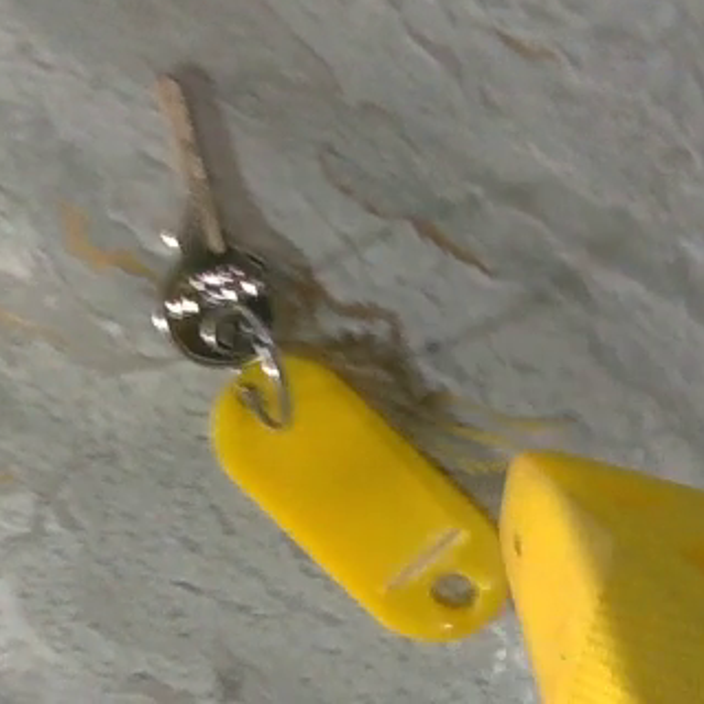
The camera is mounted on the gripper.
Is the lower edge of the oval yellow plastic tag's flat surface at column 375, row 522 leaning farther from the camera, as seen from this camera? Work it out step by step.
Normal (right, down, forward): [0.06, 0.29, -0.95]
Result: yes

